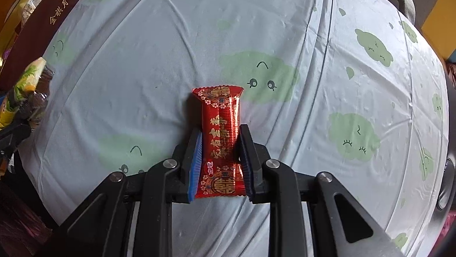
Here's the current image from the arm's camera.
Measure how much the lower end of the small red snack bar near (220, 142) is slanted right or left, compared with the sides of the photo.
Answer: 1° right
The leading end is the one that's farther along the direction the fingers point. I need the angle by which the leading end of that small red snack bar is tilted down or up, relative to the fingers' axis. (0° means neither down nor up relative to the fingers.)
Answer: 57° up
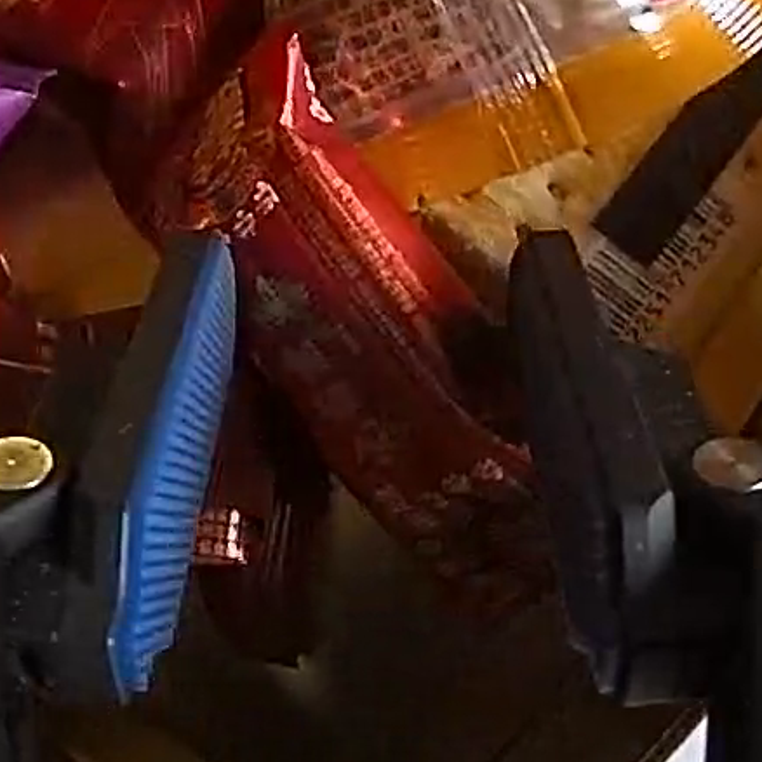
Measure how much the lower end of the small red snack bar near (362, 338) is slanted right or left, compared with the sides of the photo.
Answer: 29° right
